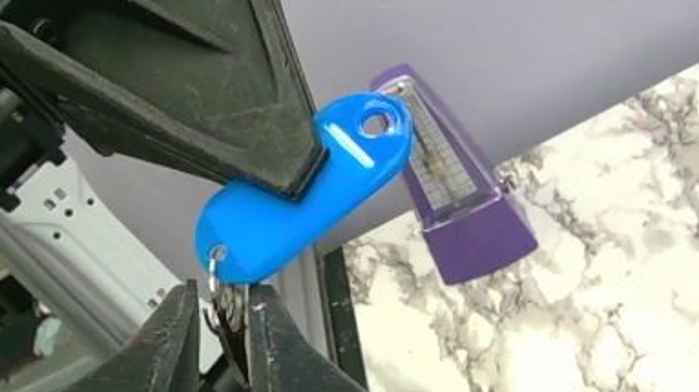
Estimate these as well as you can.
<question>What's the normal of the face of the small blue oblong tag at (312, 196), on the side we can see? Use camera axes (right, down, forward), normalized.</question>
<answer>(-0.18, -0.43, -0.89)</answer>
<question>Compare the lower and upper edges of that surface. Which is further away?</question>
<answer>Upper.</answer>
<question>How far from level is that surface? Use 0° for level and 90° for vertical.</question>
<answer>32°.</answer>
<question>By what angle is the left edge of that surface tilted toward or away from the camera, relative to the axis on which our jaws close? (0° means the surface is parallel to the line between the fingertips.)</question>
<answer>Away by 17°.</answer>
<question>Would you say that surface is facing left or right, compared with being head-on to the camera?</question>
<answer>Left.</answer>
